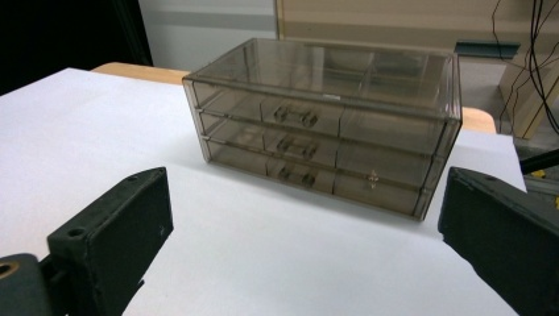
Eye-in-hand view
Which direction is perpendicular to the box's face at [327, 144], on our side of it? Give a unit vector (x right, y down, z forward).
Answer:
[-0.42, 0.57, -0.70]
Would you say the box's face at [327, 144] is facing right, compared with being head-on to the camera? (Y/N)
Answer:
N
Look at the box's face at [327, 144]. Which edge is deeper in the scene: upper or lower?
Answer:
the lower edge
